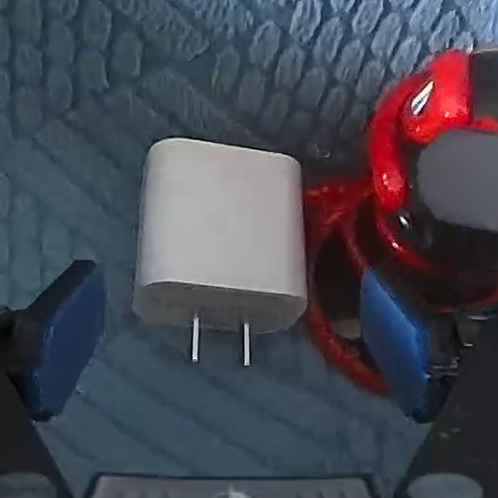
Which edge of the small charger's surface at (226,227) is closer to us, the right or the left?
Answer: Left.
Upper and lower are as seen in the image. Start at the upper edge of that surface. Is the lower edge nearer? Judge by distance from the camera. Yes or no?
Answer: Yes.
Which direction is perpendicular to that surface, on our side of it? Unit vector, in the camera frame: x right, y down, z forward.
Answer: [0.26, -0.40, -0.88]
